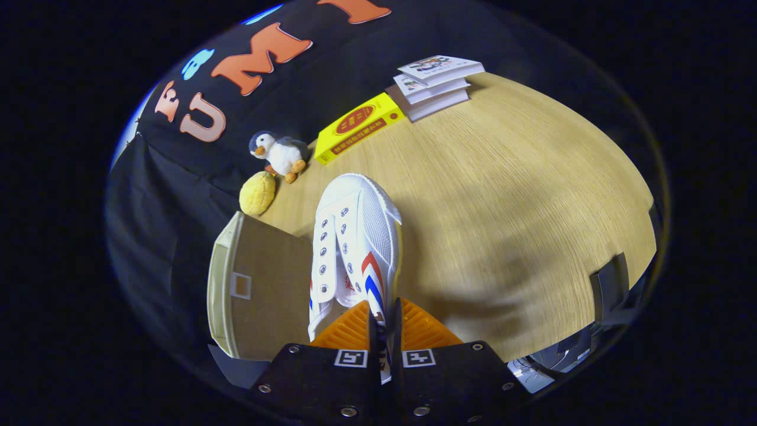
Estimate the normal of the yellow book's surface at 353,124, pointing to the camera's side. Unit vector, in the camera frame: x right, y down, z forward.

(-0.54, -0.43, -0.73)

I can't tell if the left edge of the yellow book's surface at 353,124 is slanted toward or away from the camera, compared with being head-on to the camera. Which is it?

away

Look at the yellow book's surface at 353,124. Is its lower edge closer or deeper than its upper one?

closer

